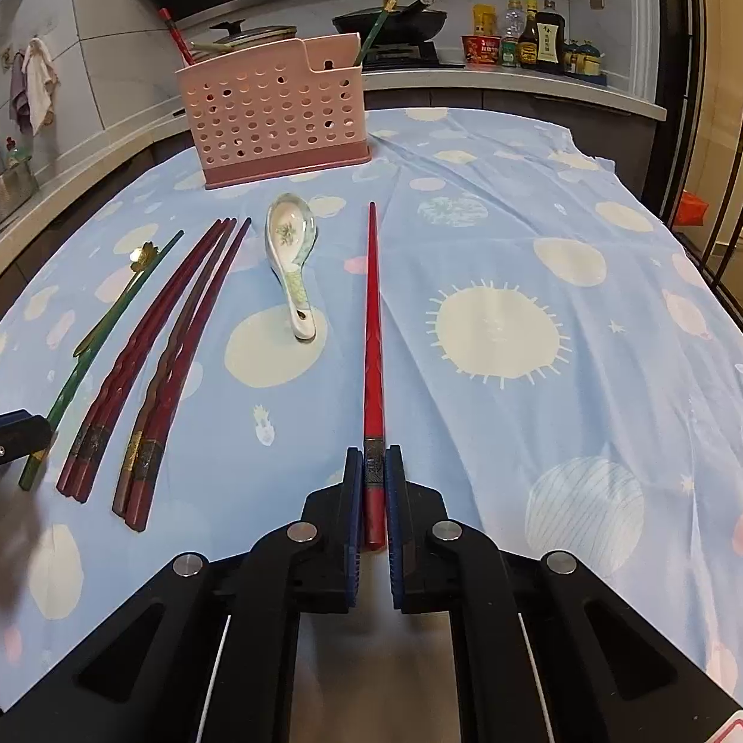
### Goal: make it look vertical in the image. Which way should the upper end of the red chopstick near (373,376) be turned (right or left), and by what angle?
0°

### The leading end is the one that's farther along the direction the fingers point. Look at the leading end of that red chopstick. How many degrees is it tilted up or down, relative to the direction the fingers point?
up by 34°

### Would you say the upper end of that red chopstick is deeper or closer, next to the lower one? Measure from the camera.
deeper

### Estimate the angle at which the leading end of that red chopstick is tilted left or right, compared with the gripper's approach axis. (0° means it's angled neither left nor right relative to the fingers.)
left by 1°

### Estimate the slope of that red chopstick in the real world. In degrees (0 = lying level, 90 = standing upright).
1°

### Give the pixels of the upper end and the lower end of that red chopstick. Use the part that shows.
(372,202) and (375,550)

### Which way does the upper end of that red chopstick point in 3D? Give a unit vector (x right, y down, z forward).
[0.00, -0.76, 0.65]

